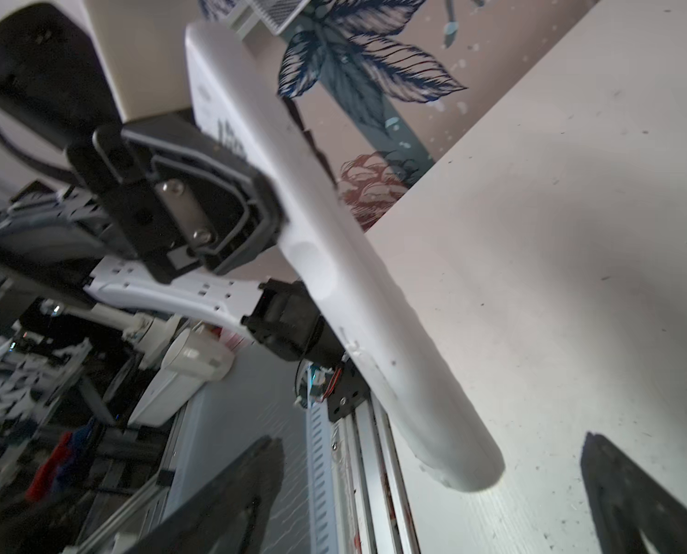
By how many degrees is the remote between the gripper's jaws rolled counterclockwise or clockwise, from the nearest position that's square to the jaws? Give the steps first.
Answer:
Ends: upper (190, 22); lower (483, 495)
Axis, lower to upper (right, down, forward): (-0.54, -0.84, -0.05)
Fingers: (0.23, -0.46, 0.86)
Result: Counterclockwise by 31°
